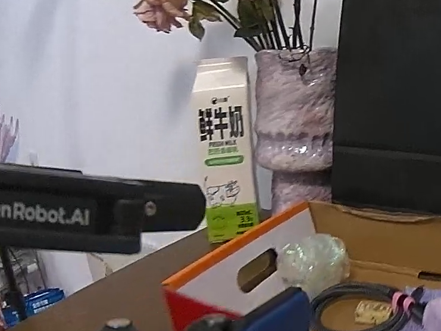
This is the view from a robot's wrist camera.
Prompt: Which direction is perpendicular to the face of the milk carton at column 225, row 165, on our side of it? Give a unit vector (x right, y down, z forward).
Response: [-0.15, 0.20, -0.97]

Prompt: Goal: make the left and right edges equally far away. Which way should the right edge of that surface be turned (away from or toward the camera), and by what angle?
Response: Turn it 8 degrees away from the camera

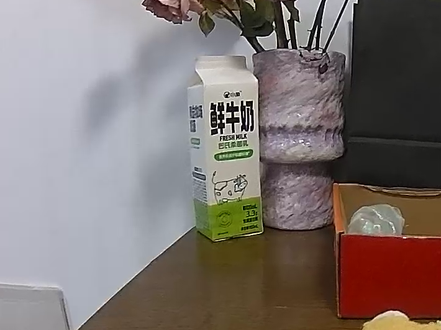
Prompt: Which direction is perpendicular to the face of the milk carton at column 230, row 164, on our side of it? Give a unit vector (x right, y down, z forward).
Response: [0.33, 0.09, -0.94]

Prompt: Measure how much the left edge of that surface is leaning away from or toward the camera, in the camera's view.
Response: 21 degrees toward

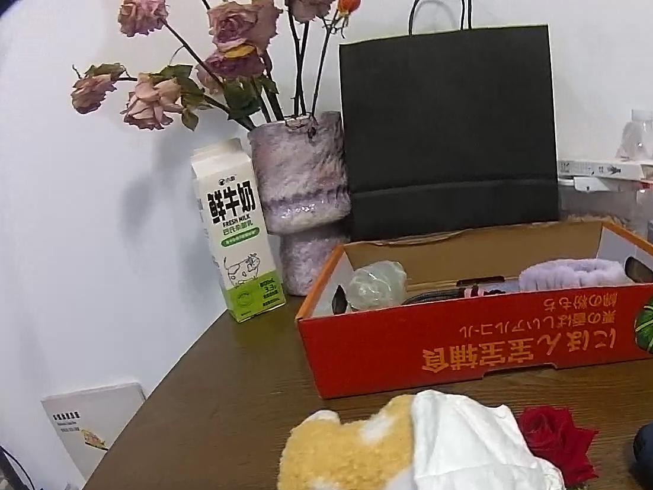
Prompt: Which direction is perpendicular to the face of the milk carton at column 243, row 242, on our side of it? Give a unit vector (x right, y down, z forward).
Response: [0.36, 0.11, -0.93]

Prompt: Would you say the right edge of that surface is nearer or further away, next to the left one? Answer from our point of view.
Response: Further away

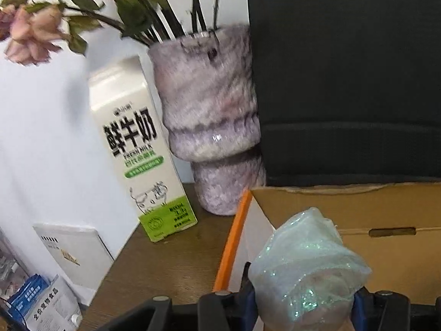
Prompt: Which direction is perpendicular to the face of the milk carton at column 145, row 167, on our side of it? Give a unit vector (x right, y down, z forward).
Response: [0.29, 0.37, -0.89]

